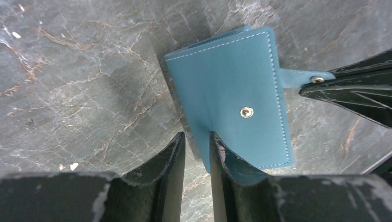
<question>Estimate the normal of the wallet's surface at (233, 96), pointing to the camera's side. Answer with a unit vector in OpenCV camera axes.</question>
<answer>x=-0.20, y=0.37, z=-0.91</answer>
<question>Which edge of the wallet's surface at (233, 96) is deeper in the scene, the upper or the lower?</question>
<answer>The lower edge.</answer>
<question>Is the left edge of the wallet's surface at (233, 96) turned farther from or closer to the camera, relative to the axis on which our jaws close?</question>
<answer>Farther from the camera.</answer>
